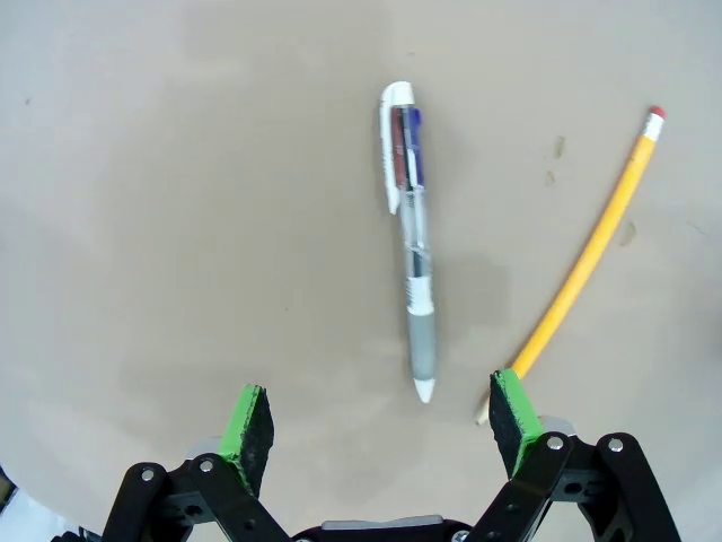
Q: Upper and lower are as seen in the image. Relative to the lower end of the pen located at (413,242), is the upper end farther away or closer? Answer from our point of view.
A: closer
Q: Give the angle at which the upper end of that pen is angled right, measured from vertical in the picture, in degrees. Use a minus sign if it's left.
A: -7
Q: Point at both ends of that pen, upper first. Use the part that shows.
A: (392,82) and (429,402)
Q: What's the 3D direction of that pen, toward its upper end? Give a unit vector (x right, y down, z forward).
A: (-0.15, -0.93, -0.34)
